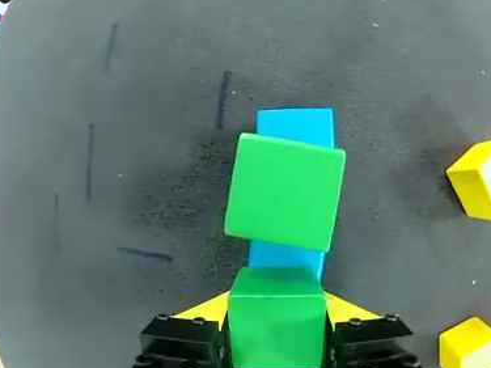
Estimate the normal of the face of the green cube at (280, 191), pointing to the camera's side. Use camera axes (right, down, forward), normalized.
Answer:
[-0.17, 0.01, -0.99]
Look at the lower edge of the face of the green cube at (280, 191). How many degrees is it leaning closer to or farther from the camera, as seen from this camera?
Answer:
Farther by 2°.
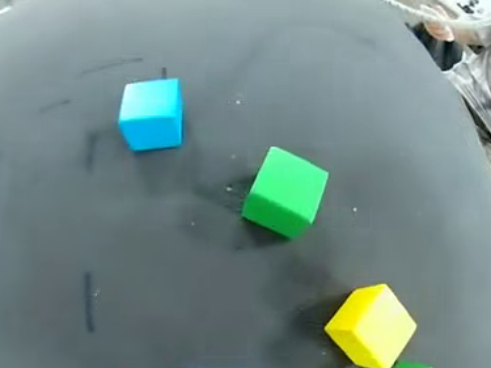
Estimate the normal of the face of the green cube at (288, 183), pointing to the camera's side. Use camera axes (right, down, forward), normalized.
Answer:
[0.15, -0.46, -0.87]
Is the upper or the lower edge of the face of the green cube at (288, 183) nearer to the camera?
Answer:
Lower.
